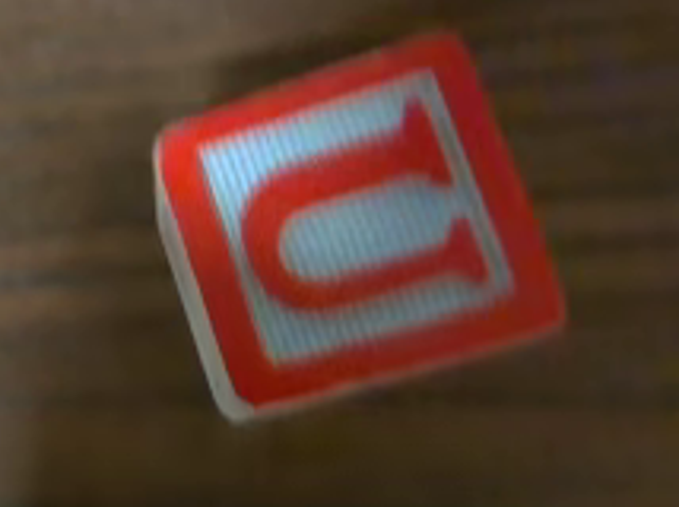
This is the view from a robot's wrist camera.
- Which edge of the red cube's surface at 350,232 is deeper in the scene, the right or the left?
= right
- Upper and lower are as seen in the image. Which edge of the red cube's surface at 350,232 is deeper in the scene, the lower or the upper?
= upper
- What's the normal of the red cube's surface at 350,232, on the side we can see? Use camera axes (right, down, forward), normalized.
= (0.14, -0.19, -0.97)
